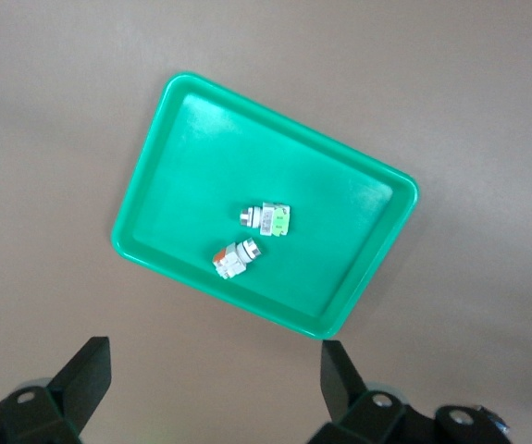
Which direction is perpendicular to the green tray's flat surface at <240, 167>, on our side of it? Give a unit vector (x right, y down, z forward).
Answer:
(0.03, 0.28, -0.96)
